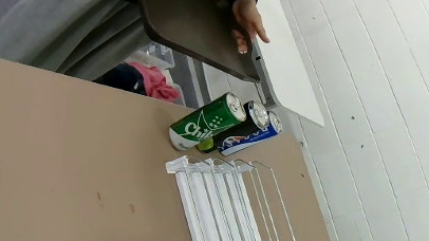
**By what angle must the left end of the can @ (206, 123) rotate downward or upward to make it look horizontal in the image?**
Turn it 28° up

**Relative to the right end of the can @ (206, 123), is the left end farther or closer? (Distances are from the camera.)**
Farther

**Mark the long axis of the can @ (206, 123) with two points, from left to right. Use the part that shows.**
(171, 142) and (241, 104)

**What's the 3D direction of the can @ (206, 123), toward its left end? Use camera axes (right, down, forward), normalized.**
[-0.79, 0.41, 0.46]

